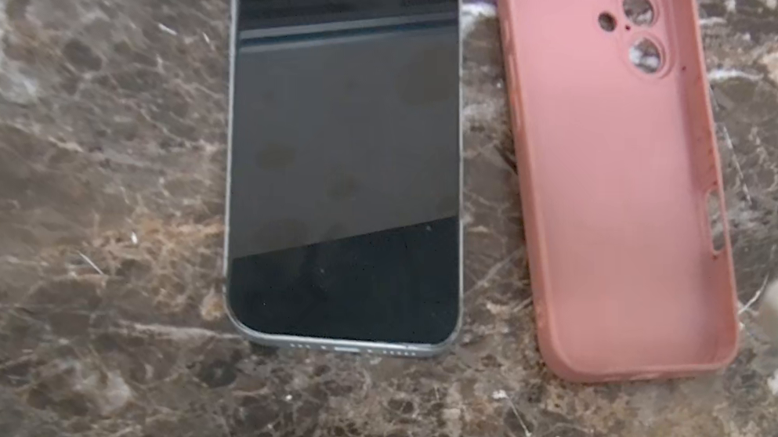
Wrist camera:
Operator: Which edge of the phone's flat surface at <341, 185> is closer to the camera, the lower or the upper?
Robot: lower
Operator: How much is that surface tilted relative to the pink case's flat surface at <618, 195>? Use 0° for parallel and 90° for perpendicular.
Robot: 1 degree
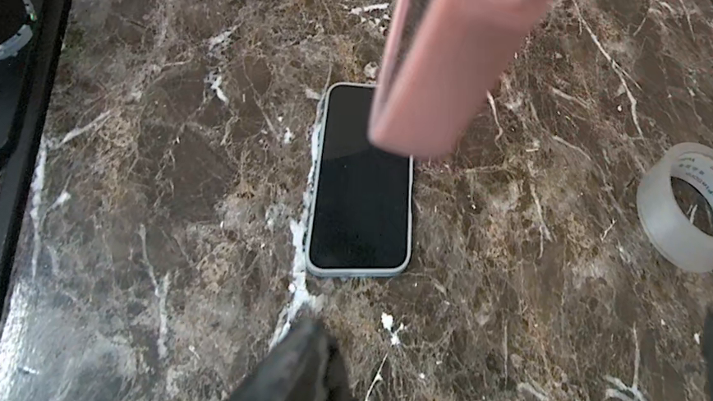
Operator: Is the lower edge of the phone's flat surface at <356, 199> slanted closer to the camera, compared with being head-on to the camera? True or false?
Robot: true
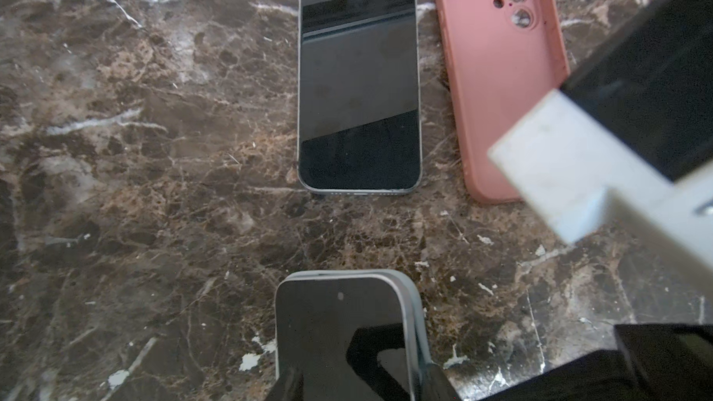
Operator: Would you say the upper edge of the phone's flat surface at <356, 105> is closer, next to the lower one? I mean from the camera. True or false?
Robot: false
